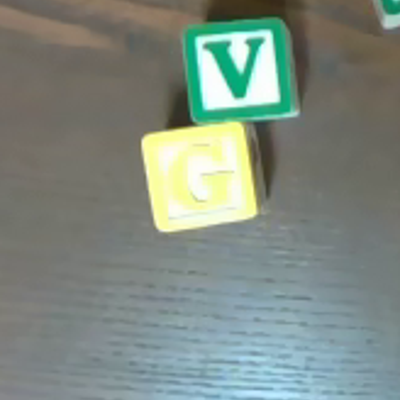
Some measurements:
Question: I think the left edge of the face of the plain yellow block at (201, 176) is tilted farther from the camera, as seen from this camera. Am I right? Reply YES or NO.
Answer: YES

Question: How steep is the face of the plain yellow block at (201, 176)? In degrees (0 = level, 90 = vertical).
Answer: 1°

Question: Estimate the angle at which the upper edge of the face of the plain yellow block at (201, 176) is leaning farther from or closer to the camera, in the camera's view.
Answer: 4° closer

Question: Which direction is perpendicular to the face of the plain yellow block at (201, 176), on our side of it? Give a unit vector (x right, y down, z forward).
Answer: (-0.19, 0.10, -0.98)

